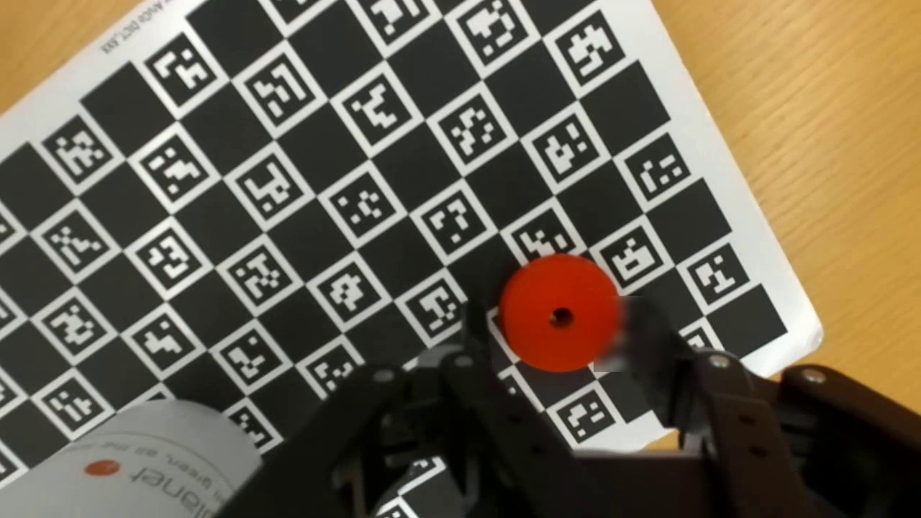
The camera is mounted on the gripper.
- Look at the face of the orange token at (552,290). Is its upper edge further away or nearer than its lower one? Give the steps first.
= Normal (right, down, forward): [-0.01, 0.21, -0.98]
Result: Nearer.
